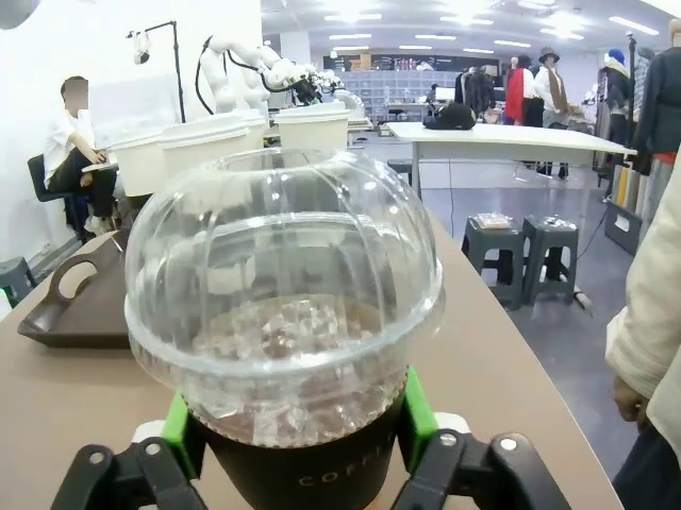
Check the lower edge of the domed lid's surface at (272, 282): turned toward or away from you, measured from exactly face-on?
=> Toward
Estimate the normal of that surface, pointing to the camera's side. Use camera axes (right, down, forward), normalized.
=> (0.04, -0.31, -0.95)
